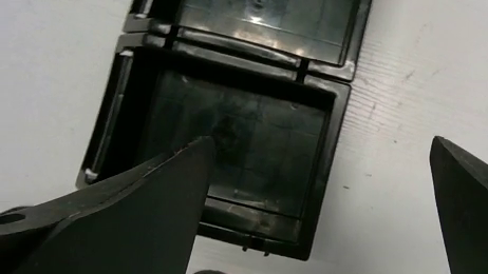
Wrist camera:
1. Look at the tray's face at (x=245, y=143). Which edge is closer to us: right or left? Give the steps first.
Normal (right, down, forward): (-0.15, 0.01, -0.99)
Result: the right edge
